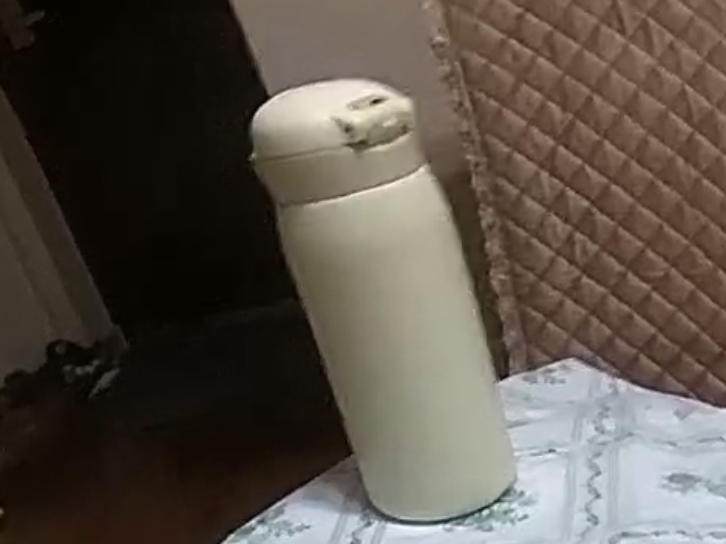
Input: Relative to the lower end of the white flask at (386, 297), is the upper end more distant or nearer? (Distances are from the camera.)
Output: Nearer
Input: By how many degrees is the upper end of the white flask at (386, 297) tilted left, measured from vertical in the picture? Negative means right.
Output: 20
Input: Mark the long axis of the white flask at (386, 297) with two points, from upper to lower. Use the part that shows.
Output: (304, 85) and (457, 516)
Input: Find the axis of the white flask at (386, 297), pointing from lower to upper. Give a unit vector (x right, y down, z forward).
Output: x=-0.30, y=-0.91, z=-0.28
